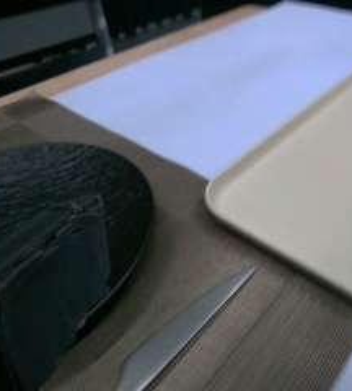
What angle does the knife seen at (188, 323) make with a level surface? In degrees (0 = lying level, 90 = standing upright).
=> 0 degrees
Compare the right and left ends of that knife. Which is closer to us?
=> left
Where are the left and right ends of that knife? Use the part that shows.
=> (115, 390) and (251, 265)
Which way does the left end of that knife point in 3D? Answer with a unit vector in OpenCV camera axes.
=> x=-0.76, y=0.51, z=-0.40
